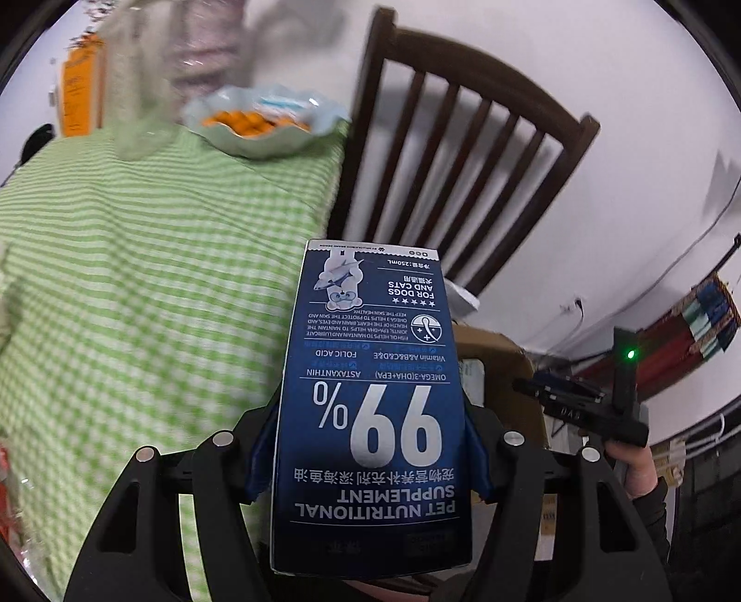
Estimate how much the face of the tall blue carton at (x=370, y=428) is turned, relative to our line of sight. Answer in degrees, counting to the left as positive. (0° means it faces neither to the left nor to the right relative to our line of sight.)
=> -8
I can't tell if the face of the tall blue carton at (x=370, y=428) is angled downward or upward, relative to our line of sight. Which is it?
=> Up.
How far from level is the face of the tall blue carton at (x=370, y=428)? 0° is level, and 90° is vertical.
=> 9°.
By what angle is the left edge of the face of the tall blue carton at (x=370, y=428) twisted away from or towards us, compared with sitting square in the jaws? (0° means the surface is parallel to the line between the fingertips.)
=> 6° towards.
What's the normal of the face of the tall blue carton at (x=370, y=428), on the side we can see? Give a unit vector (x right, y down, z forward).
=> [0.13, -0.57, -0.81]
